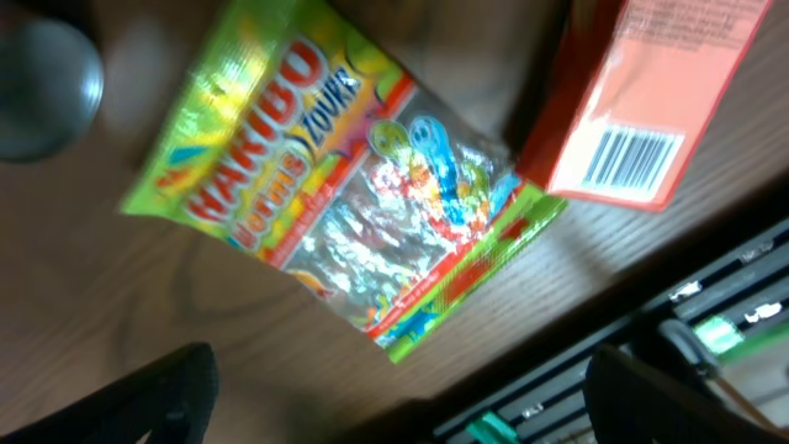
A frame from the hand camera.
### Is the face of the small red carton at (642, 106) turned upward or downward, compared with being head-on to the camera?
downward

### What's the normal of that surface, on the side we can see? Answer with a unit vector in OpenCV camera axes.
x=0.04, y=0.49, z=-0.87

